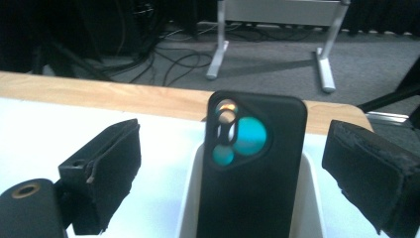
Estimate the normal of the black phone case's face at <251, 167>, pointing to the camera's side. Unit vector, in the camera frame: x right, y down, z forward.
[-0.20, 0.08, -0.98]

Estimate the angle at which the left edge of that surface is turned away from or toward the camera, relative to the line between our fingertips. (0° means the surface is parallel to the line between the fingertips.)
Away by 12°.

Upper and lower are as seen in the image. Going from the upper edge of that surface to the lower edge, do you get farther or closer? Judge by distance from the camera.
Farther.

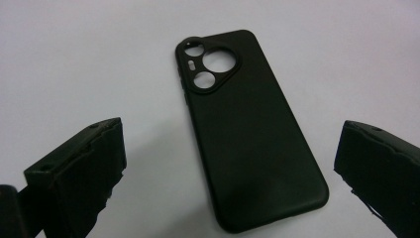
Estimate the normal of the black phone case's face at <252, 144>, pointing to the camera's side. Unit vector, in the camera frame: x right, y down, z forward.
[-0.01, -0.44, -0.90]

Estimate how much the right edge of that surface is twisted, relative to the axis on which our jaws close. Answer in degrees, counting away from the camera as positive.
-1

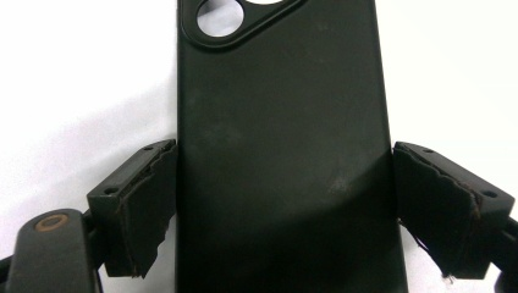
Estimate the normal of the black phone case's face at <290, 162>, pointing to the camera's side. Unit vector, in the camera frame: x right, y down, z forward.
[-0.02, -0.12, -0.99]

